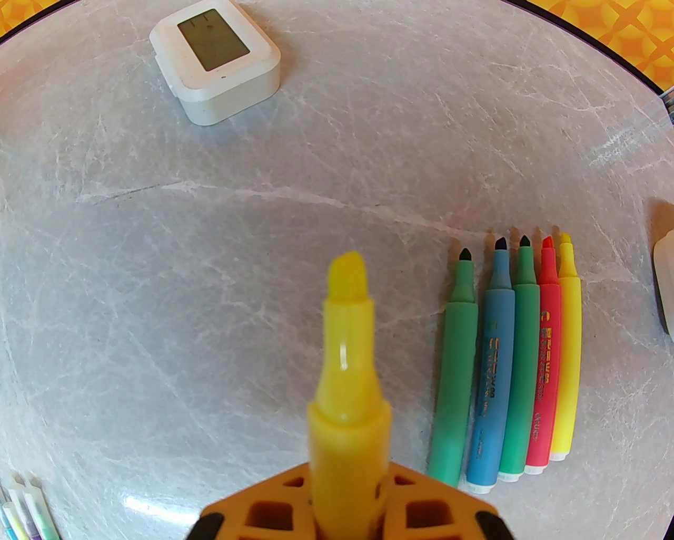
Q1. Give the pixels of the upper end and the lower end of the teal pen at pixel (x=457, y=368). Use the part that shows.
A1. (x=464, y=248) and (x=440, y=485)

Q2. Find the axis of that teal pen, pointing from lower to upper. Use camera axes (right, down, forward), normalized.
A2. [0.10, -0.97, 0.21]

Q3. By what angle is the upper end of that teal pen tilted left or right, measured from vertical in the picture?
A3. 6 degrees right

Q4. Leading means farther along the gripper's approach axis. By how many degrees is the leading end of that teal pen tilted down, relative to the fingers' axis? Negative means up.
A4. -54

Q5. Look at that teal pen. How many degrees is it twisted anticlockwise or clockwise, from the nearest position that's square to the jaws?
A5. 8 degrees clockwise

